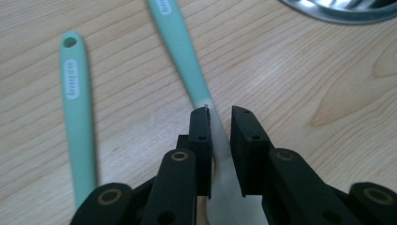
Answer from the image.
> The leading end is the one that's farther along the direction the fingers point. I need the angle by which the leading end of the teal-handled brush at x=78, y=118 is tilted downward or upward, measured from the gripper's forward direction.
60° up.
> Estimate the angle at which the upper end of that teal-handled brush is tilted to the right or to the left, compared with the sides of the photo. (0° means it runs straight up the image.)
6° left.
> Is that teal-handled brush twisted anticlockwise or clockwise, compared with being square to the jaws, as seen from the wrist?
Anticlockwise.
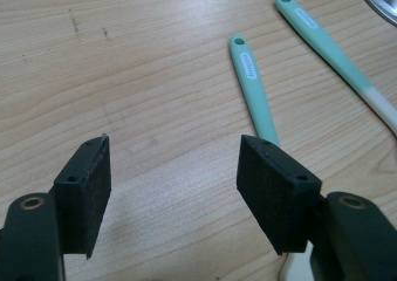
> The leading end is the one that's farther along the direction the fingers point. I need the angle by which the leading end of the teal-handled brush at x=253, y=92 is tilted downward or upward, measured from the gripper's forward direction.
48° up.
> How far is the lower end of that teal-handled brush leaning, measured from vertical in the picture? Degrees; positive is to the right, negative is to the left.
18
